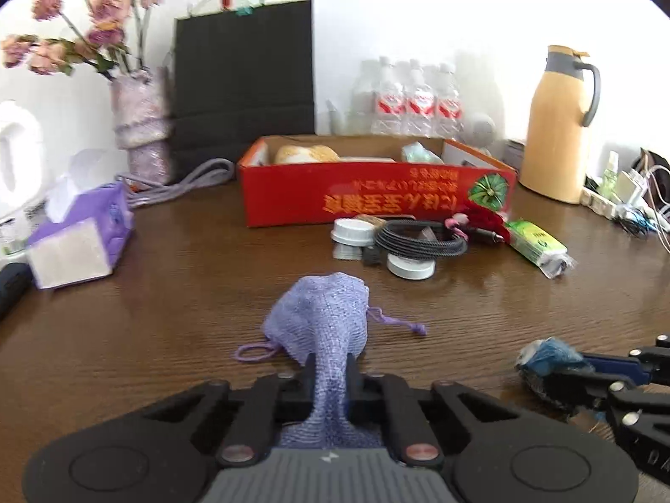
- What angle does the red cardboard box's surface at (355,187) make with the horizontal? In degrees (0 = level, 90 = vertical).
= 88°
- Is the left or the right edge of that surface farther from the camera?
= The right edge
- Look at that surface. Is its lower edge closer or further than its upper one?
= Further
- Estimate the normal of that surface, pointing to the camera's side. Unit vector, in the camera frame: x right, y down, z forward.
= x=0.10, y=0.51, z=-0.85
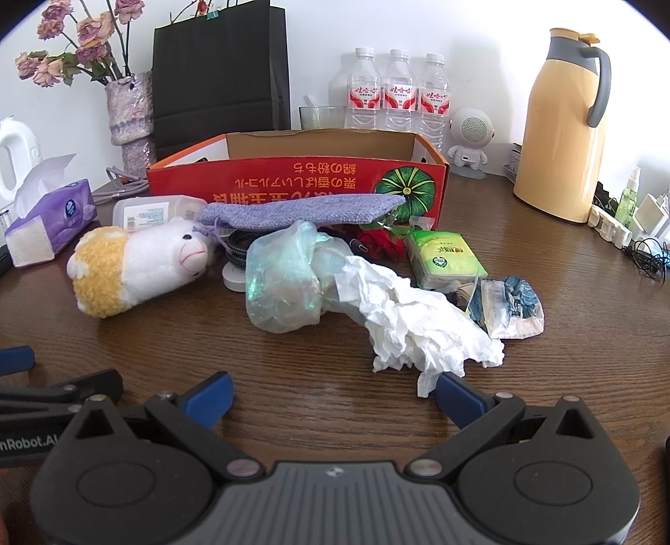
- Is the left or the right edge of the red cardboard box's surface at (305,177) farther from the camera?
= The left edge
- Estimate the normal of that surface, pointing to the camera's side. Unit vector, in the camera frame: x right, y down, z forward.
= x=-0.10, y=0.58, z=-0.81
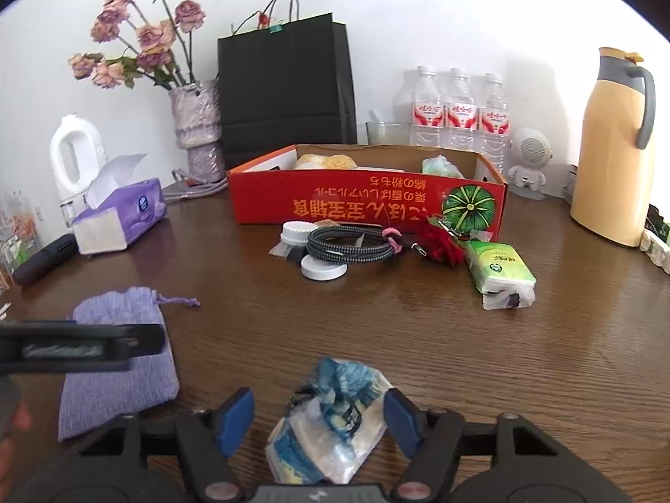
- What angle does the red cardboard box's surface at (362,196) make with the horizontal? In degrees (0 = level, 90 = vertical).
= 88°
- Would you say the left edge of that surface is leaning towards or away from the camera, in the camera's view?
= Away from the camera
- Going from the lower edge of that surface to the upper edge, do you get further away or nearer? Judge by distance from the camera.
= Nearer
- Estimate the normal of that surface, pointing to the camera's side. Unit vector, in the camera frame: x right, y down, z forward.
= x=-0.27, y=0.47, z=-0.84
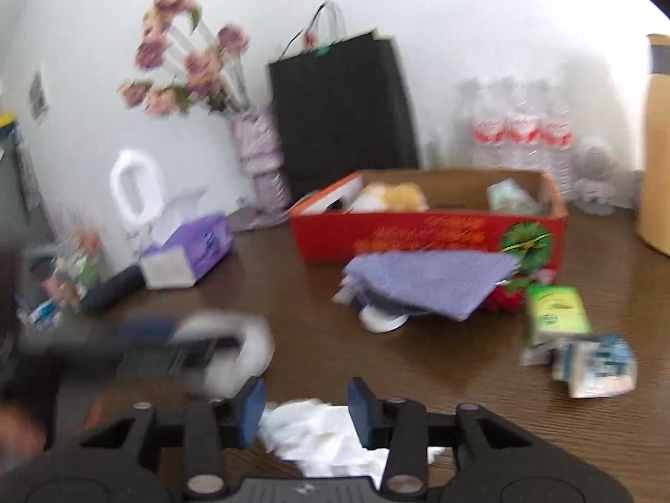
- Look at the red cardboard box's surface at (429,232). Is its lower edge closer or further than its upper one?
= Further
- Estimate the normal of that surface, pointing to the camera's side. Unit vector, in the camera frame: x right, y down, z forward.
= x=-0.44, y=0.47, z=-0.77
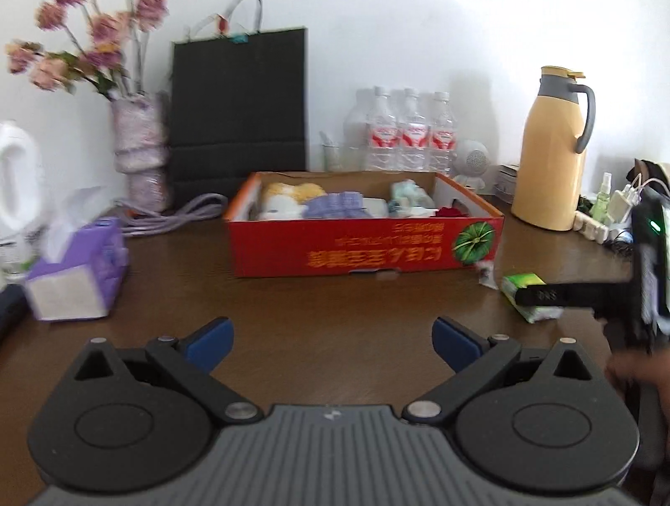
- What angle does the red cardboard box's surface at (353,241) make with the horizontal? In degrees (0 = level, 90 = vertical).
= 88°
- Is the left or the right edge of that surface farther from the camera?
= The right edge
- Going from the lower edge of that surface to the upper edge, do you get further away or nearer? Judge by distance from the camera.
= Nearer
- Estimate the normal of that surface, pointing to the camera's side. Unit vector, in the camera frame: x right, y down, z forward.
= x=0.09, y=0.50, z=-0.86
